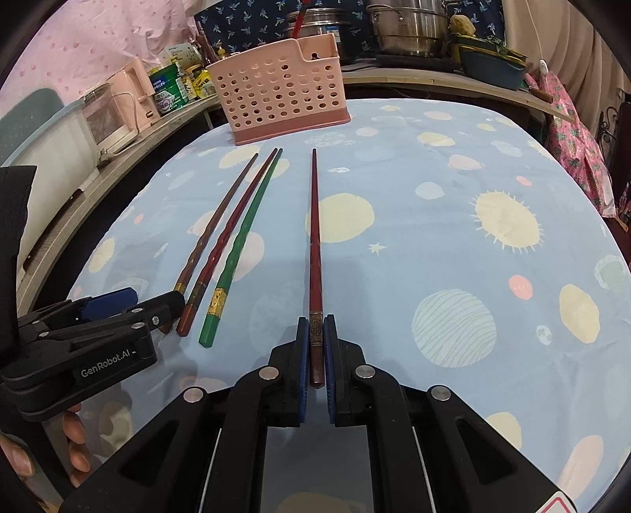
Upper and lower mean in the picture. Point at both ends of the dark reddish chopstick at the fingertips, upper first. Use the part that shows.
<314, 148> and <316, 387>

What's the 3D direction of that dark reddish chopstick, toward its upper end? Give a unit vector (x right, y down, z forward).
(-0.01, -0.75, 0.66)

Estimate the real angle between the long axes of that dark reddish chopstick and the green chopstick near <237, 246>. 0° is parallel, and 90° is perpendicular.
6°

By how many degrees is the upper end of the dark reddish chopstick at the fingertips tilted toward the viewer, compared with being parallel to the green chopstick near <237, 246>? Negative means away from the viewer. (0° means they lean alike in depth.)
-2

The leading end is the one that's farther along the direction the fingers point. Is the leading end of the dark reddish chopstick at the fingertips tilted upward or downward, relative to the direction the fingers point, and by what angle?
up by 36°

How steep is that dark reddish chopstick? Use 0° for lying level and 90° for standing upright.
1°

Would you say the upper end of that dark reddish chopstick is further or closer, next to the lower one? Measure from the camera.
further

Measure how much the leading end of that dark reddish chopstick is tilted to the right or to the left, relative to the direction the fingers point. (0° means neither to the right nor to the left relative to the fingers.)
left by 1°

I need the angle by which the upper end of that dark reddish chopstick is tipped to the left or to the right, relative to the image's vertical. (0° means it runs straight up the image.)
left by 1°

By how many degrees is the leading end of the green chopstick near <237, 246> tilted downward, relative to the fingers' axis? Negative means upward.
-37

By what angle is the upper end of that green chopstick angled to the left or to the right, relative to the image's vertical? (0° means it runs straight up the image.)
right by 21°

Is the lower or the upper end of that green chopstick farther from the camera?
upper

